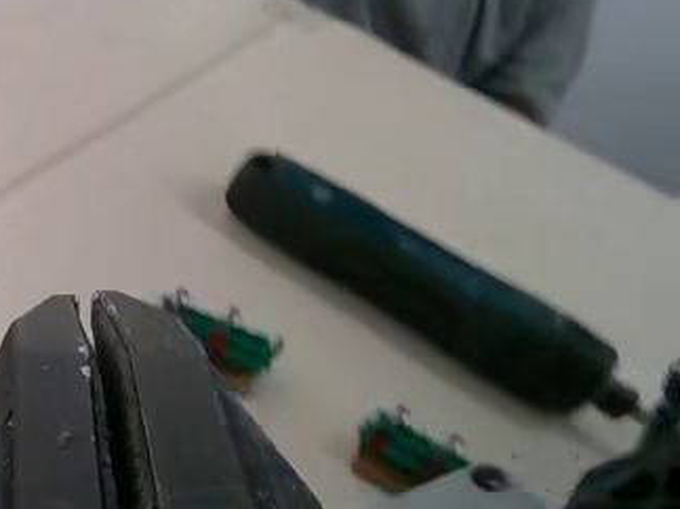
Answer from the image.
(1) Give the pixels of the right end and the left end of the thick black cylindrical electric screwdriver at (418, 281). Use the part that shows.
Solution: (635, 414) and (237, 171)
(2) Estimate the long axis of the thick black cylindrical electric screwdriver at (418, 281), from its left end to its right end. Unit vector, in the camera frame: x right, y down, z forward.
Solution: x=0.84, y=0.55, z=0.02
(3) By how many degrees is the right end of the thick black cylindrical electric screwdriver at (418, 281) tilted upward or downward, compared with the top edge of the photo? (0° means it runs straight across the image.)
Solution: Down by 31°
